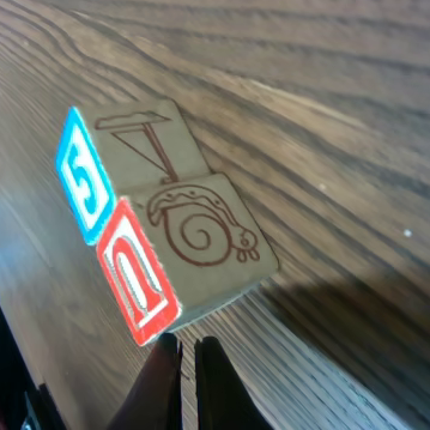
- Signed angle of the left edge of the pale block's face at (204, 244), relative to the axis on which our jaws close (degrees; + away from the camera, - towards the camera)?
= -23
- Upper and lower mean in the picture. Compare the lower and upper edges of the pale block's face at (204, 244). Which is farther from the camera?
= the upper edge
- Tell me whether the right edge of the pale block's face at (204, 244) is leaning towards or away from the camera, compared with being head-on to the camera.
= away from the camera
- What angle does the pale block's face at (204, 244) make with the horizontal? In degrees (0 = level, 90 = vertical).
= 87°
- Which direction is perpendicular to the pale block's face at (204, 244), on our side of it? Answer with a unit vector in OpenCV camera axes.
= (0.42, -0.48, -0.76)
